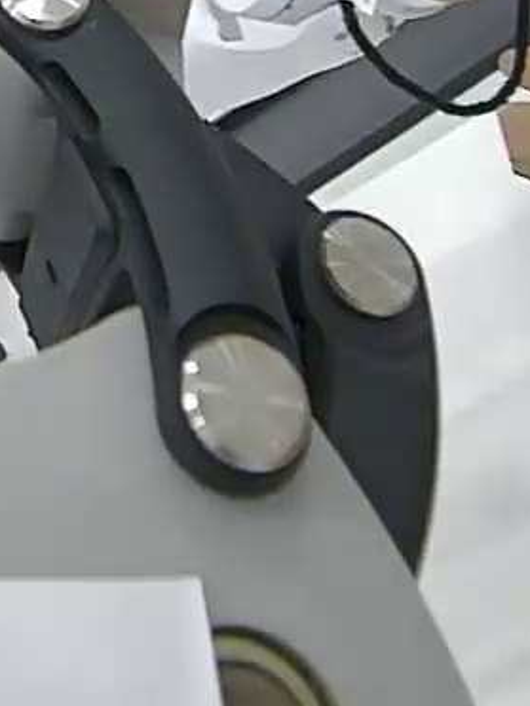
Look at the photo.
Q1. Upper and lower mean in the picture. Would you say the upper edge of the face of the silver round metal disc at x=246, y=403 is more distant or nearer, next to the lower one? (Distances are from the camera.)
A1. More distant

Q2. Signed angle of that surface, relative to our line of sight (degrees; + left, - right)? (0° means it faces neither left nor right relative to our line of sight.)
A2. -16

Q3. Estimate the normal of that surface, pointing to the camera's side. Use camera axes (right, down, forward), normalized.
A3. x=0.26, y=-0.45, z=-0.86

